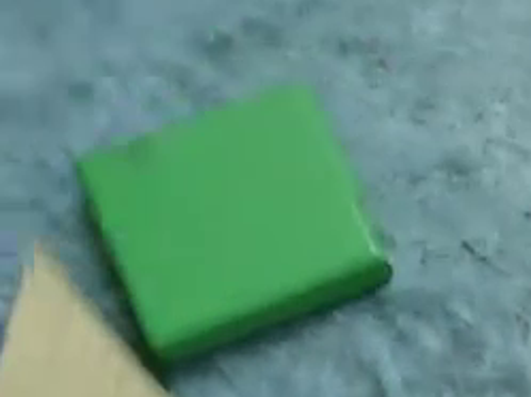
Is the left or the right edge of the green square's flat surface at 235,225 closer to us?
Right
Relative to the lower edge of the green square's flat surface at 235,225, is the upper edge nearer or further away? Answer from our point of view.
Further away
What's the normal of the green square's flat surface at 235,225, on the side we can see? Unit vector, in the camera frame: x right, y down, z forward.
x=-0.26, y=-0.48, z=-0.83
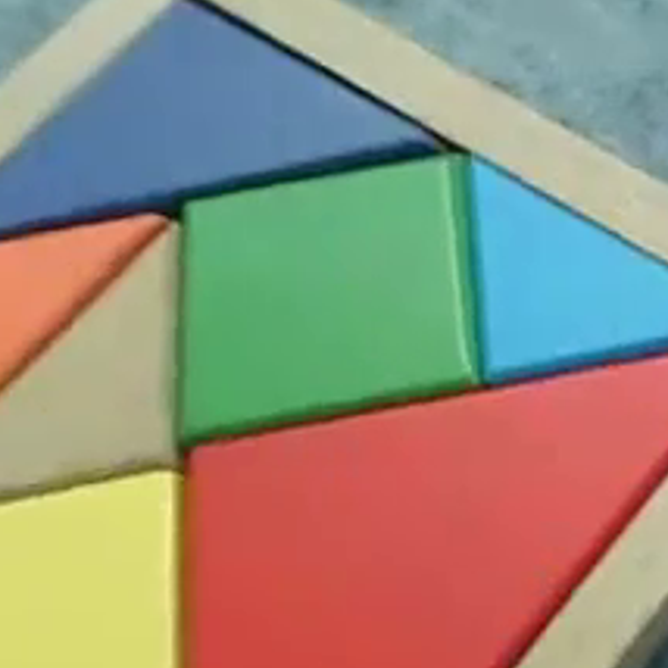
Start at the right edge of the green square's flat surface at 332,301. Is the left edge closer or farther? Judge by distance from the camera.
Farther
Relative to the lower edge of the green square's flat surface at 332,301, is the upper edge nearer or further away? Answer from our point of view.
Further away
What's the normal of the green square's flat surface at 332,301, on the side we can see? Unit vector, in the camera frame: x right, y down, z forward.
x=-0.40, y=-0.49, z=-0.77
